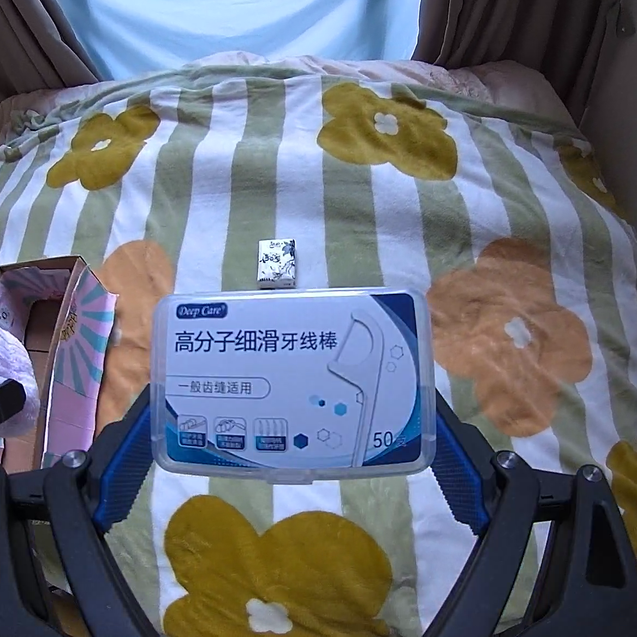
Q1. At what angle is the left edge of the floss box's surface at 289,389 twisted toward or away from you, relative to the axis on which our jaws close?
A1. 5 degrees away

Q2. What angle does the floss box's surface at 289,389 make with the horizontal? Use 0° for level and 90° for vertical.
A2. 8 degrees

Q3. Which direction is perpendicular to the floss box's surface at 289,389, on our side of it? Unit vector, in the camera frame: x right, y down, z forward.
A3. (0.01, -0.20, -0.98)

